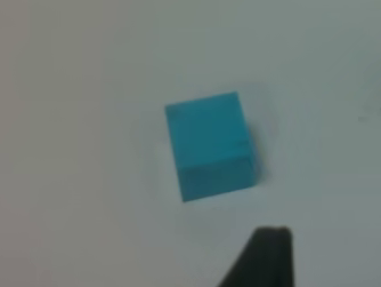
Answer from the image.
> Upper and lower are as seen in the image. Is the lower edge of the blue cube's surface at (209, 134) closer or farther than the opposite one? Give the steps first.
Normal (right, down, forward): [-0.06, -0.50, -0.86]
Result: Closer.
